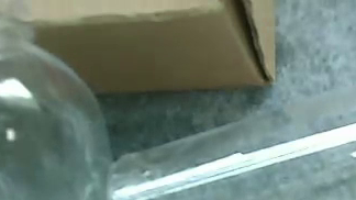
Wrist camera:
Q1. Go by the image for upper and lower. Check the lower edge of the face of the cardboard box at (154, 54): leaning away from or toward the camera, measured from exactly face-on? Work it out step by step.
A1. Normal (right, down, forward): x=-0.01, y=0.94, z=-0.35
Result: away from the camera

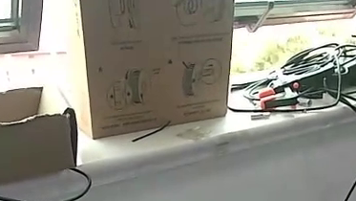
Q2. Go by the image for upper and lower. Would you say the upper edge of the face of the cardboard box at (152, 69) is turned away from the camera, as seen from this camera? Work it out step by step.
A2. Normal (right, down, forward): x=0.50, y=0.21, z=-0.84
Result: no

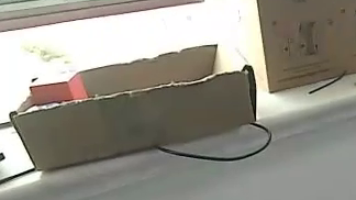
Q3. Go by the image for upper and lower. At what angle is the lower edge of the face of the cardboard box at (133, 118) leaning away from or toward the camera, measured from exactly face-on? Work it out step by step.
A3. Normal (right, down, forward): x=0.11, y=0.41, z=-0.90
Result: away from the camera by 26°

